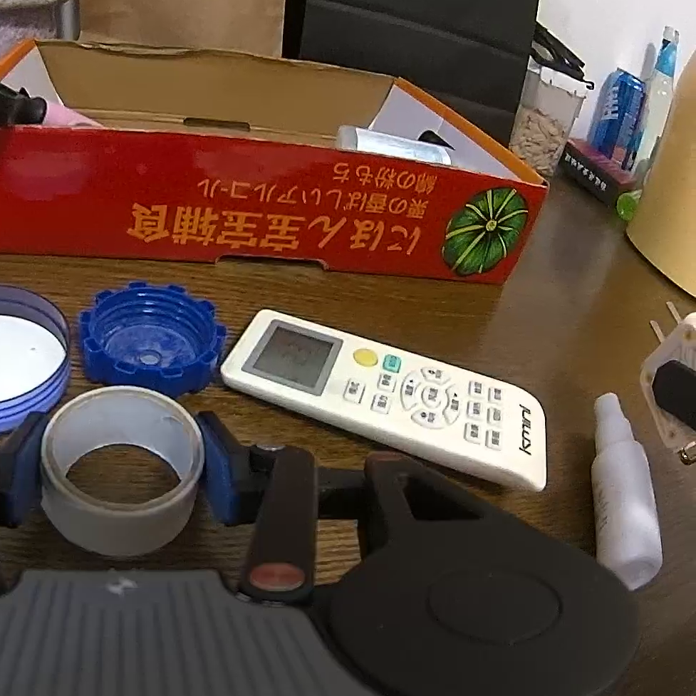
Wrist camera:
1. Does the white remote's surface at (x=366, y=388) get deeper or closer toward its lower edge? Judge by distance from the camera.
closer
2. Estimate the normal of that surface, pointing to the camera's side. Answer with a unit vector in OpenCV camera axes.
[0.19, -0.76, -0.62]
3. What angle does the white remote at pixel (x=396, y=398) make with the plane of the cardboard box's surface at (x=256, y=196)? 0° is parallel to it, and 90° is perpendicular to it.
33°
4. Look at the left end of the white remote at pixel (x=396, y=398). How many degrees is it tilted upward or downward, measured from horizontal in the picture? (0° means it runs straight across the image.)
19° up
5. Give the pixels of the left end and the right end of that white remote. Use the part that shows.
(x=231, y=340) and (x=556, y=454)
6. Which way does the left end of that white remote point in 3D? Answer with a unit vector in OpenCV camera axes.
[-0.94, -0.32, 0.08]
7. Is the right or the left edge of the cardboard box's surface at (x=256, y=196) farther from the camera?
right
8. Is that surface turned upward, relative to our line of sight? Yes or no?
no
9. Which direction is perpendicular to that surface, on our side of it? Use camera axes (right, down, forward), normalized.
[0.28, 0.72, -0.63]
